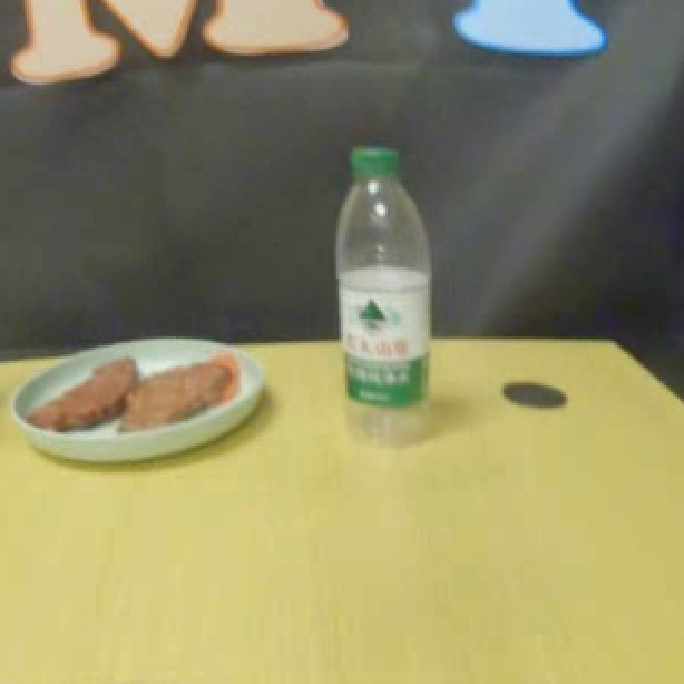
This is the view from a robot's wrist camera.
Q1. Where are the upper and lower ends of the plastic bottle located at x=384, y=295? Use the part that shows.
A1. x=374, y=147 and x=387, y=444

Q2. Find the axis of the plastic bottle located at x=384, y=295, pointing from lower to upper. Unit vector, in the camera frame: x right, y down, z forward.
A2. [-0.03, -0.98, -0.19]

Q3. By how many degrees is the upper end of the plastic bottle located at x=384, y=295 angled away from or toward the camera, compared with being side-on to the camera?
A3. Toward the camera by 7 degrees

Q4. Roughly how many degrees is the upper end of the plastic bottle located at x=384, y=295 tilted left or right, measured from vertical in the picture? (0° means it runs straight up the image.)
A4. Left by 2 degrees

